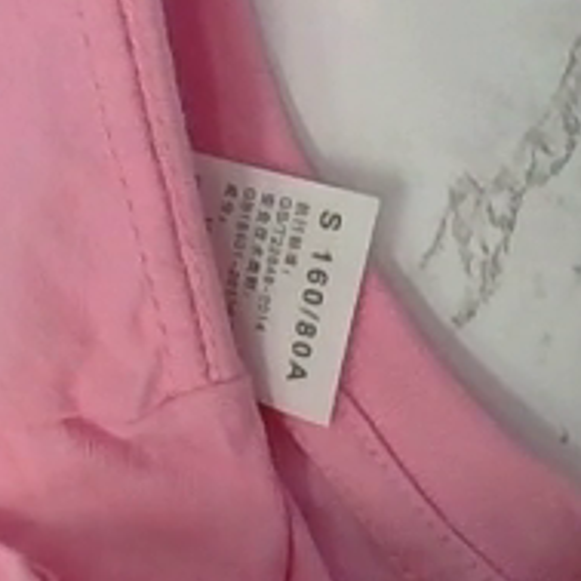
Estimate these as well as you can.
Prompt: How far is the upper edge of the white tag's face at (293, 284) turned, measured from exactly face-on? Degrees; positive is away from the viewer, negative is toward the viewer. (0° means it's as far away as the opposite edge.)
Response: 5

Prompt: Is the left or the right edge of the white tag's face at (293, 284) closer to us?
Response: Right

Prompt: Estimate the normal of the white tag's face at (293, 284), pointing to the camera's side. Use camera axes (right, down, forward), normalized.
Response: [-0.39, -0.08, -0.92]

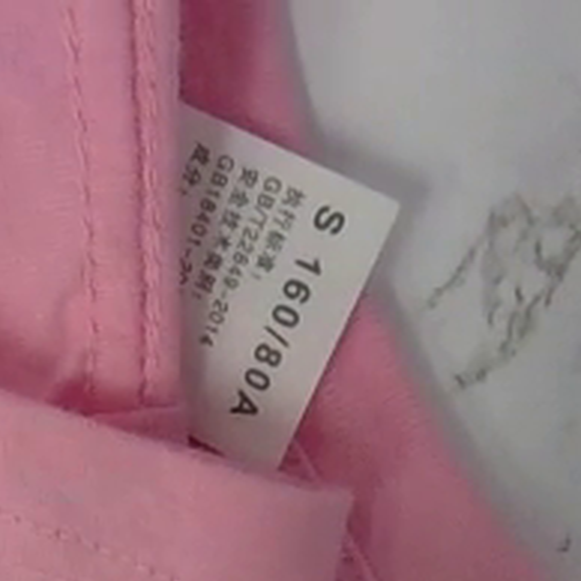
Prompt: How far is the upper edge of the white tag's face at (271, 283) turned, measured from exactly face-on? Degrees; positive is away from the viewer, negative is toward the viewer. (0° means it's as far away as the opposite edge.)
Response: 2

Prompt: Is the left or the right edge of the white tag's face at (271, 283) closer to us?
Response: Right

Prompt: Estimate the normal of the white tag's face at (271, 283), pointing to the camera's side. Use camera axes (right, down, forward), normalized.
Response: [-0.18, -0.04, -0.98]

